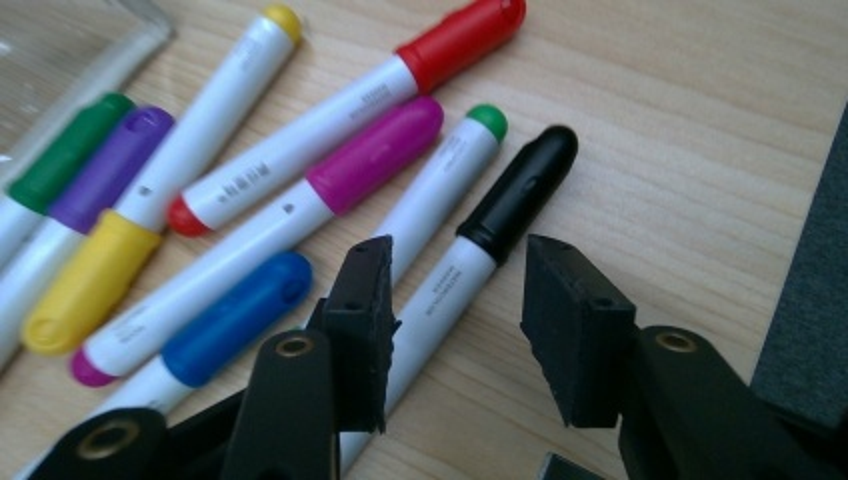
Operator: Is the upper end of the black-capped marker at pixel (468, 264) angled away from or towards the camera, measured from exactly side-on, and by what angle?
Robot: 8 degrees away from the camera
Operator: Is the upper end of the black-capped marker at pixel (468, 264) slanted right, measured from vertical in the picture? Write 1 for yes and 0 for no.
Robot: 1
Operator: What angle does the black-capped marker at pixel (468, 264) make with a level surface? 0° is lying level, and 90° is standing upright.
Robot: 3 degrees
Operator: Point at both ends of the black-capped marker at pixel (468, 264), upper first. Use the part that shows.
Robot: (565, 126) and (372, 399)
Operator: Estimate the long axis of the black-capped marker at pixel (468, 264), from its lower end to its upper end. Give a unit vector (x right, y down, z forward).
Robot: (0.58, -0.81, 0.10)
